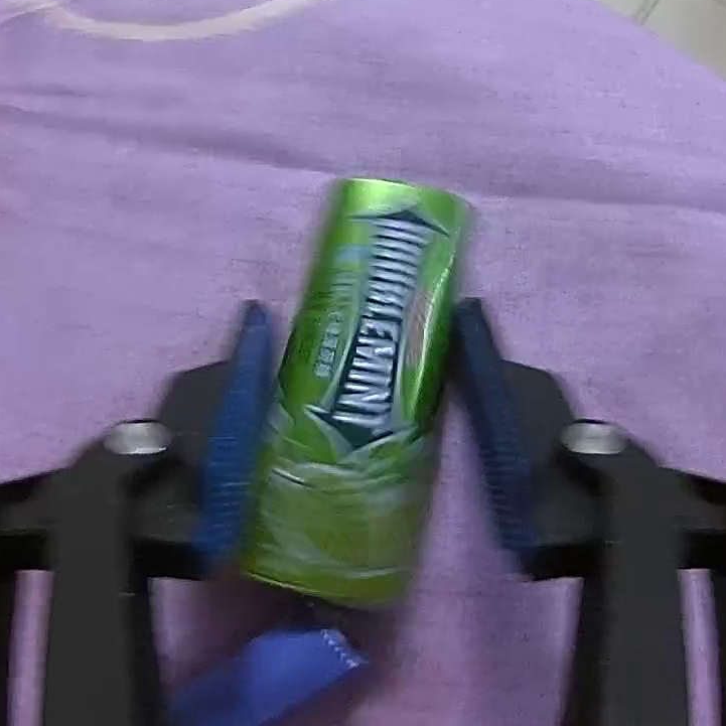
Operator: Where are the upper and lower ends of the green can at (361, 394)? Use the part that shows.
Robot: (397, 181) and (321, 605)
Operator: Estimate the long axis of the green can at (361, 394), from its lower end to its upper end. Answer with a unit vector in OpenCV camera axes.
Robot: [0.17, -0.97, 0.18]
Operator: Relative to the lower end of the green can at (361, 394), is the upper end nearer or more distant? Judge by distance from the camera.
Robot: More distant.
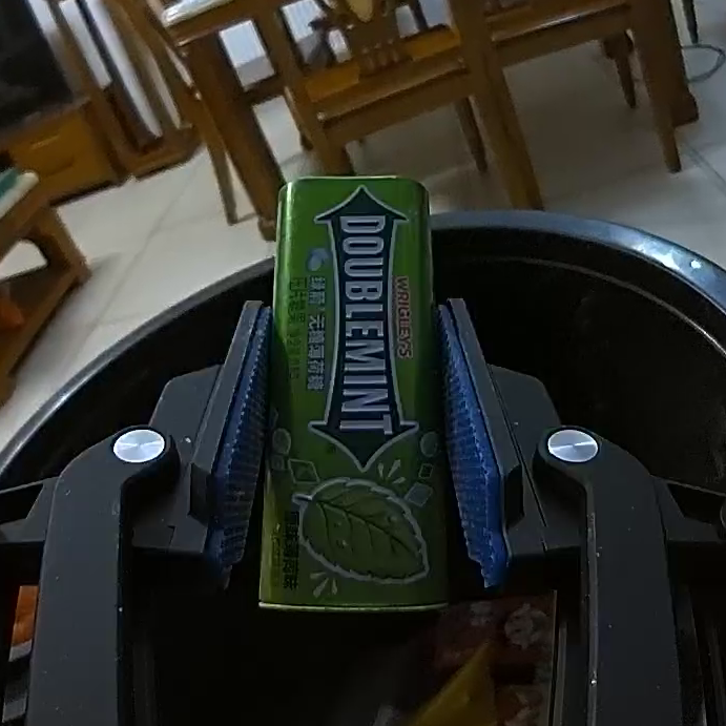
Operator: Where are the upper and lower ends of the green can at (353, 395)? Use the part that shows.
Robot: (347, 177) and (358, 610)
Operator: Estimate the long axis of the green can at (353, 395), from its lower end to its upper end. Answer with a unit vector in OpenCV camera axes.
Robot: [-0.03, -0.98, 0.18]
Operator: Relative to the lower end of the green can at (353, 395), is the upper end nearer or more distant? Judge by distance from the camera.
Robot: More distant.
